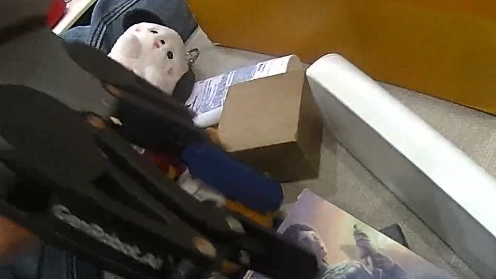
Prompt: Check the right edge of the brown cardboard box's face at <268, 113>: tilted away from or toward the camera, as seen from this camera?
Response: Toward.

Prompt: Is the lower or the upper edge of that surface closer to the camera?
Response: Lower.

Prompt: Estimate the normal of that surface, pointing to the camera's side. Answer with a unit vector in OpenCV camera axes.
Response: [-0.47, -0.53, -0.71]

